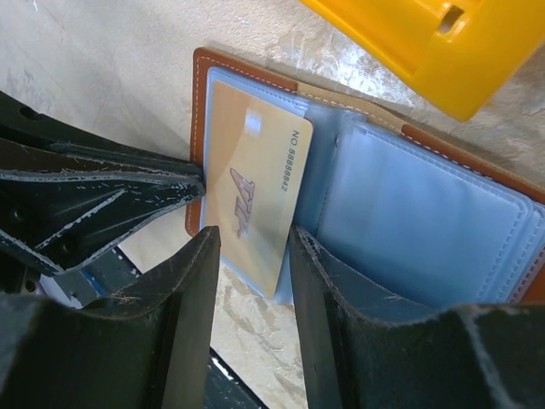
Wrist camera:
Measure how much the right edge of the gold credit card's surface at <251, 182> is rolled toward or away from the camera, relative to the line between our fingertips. 46 deg toward
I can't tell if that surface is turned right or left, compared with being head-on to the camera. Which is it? left
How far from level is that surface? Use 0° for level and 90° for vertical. 6 deg
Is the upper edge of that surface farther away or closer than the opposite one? closer
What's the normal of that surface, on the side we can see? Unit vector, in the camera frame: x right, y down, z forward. (-0.69, 0.29, -0.66)
